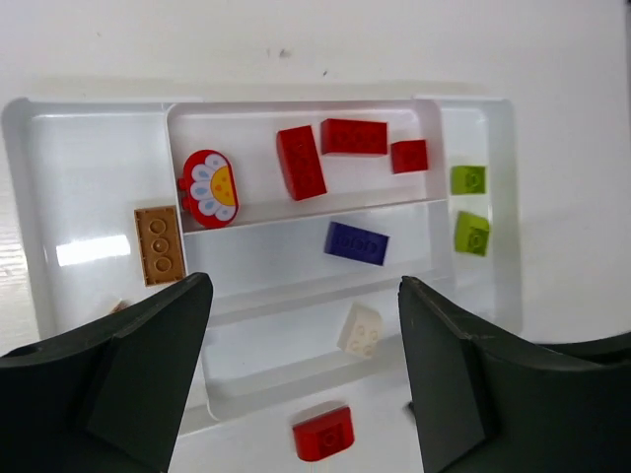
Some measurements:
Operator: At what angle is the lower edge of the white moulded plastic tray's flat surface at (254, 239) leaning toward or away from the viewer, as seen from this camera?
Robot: 3 degrees away.
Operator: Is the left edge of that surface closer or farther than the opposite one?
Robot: Closer.
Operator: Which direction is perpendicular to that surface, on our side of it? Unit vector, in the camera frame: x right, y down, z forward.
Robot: [0.37, 0.04, -0.93]
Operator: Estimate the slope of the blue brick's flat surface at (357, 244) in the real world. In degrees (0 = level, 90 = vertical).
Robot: 4 degrees.
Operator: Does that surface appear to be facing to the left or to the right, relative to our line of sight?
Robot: Right.
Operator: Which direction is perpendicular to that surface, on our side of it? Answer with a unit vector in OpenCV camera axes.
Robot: [0.33, 0.08, -0.94]
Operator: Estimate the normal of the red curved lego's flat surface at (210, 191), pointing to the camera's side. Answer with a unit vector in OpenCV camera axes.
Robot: [0.36, 0.04, -0.93]
